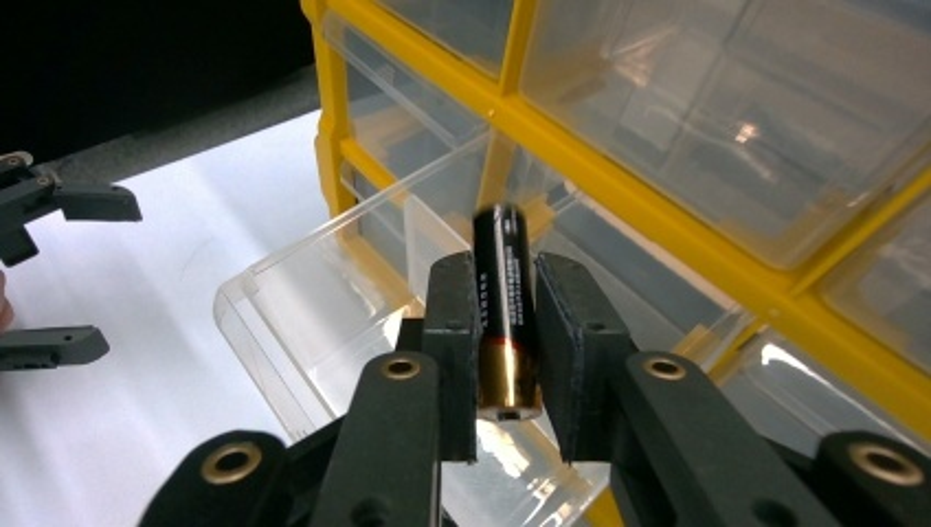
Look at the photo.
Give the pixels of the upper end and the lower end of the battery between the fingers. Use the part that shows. [502, 202] and [510, 420]
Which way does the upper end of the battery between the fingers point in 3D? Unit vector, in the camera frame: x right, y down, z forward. [0.01, -0.89, 0.45]
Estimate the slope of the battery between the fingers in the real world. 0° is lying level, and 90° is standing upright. 11°
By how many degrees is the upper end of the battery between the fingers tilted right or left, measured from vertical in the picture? 2° left
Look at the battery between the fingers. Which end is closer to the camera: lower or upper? the lower end
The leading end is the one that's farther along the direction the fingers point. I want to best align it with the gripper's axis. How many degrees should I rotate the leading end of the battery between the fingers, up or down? turn it 45° down
